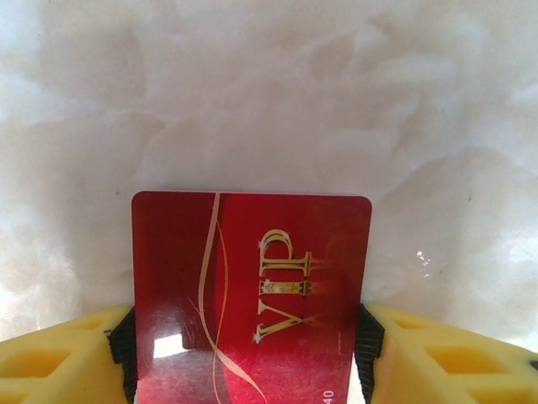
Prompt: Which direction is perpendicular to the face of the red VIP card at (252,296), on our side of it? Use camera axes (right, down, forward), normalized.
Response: (0.11, 0.26, -0.96)

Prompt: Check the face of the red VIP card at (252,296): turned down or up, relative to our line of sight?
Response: Down

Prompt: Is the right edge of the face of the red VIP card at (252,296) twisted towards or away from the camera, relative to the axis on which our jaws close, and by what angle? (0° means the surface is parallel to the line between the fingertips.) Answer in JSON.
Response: {"direction": "away", "degrees": 3}

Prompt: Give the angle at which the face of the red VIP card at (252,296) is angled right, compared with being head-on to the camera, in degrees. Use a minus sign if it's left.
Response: 5

